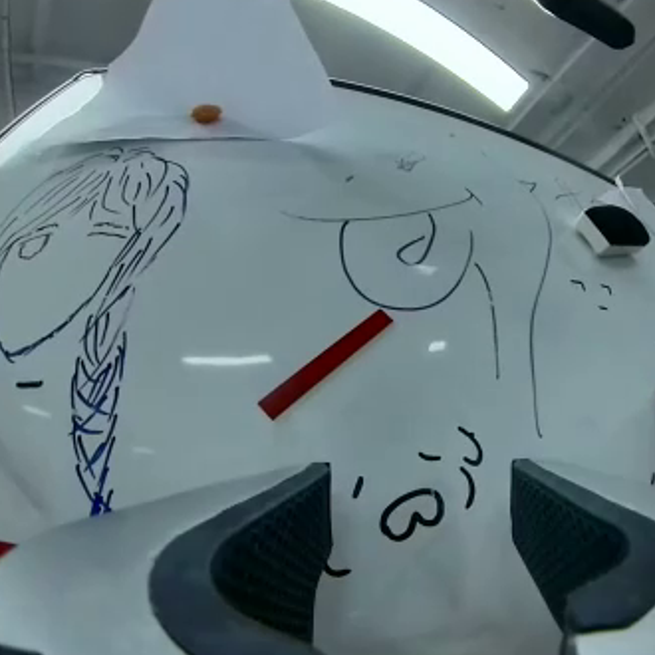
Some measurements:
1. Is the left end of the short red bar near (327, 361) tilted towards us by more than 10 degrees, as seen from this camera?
Yes.
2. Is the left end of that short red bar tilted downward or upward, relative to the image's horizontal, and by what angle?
38 degrees down.
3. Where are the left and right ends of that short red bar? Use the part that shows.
(264, 412) and (388, 314)
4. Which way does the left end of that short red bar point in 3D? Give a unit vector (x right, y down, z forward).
x=-0.75, y=0.54, z=-0.38
